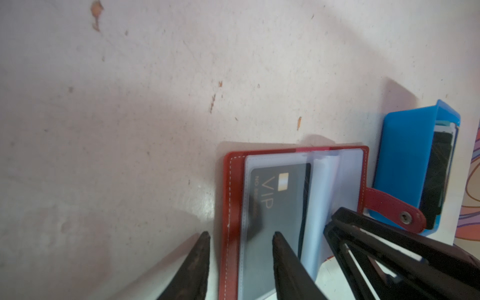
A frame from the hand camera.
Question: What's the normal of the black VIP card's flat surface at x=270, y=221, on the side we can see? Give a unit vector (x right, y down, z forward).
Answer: x=0.46, y=0.14, z=-0.87

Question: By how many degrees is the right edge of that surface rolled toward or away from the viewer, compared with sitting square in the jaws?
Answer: Away from the viewer by 27 deg

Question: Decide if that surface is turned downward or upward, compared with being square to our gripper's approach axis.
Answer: Upward

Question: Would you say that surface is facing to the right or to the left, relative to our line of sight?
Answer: To the right

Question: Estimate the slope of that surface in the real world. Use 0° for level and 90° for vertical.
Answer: 0 deg

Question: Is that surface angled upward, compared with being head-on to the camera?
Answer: Nope

